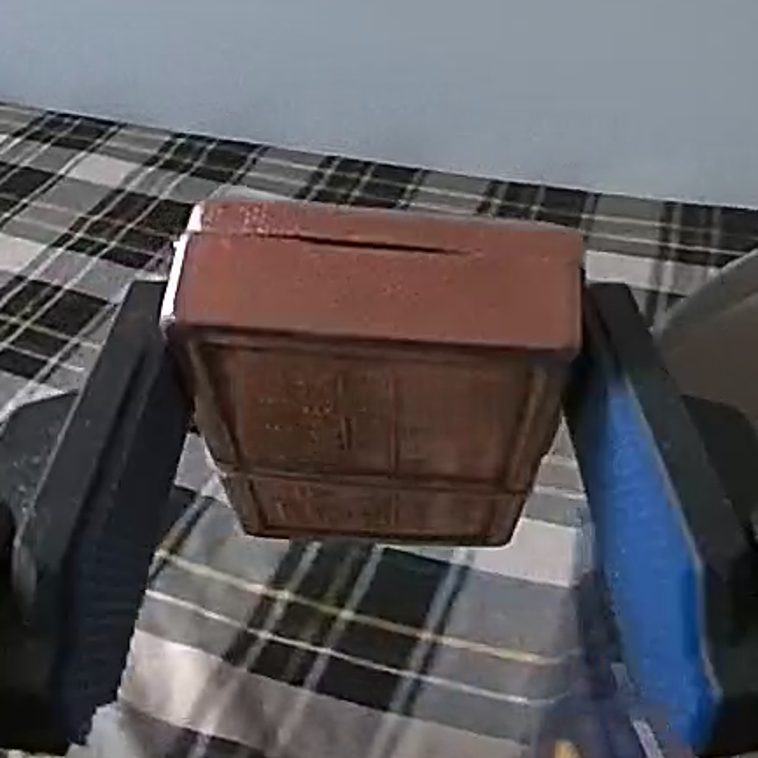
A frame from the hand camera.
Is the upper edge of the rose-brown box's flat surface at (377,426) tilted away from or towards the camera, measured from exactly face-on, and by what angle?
61 degrees towards
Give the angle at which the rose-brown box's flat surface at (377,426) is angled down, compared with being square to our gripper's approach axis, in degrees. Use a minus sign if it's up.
26
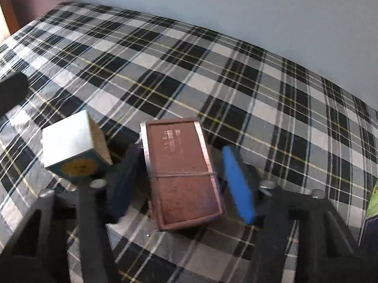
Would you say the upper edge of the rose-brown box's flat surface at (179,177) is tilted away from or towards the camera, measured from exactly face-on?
away
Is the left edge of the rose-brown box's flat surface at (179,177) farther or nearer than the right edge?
nearer
